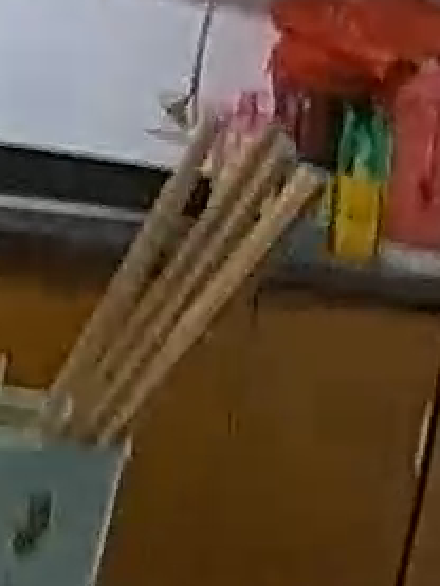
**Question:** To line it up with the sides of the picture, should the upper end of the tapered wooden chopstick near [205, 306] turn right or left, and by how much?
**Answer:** turn it 38 degrees left

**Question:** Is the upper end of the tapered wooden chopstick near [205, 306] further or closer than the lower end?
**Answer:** closer

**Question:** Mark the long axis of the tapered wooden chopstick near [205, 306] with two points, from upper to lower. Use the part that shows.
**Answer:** [313, 166] and [92, 445]

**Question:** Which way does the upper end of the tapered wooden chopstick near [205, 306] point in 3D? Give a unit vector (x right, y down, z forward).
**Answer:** x=0.63, y=-0.75, z=-0.18

